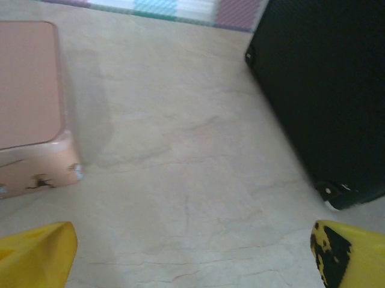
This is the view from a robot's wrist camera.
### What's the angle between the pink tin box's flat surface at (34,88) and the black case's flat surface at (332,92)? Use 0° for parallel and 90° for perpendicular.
90°

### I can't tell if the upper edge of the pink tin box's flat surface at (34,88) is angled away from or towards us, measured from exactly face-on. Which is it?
away from us

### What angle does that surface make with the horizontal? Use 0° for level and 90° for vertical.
3°

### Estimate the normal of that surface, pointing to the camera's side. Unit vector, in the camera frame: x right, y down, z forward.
x=0.16, y=-0.52, z=-0.84

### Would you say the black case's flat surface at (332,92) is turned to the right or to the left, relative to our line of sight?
to the left

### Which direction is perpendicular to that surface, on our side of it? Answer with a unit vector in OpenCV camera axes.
x=-0.95, y=0.15, z=-0.28

